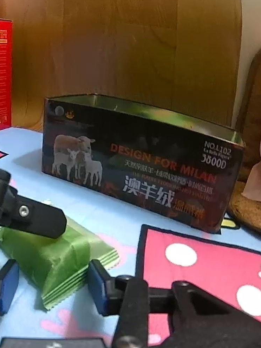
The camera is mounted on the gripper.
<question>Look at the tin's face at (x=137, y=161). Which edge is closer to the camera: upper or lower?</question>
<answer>the upper edge</answer>
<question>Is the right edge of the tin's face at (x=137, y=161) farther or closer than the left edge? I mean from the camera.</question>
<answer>closer</answer>
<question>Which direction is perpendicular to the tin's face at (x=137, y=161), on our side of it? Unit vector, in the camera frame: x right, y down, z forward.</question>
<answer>(-0.33, 0.29, -0.90)</answer>
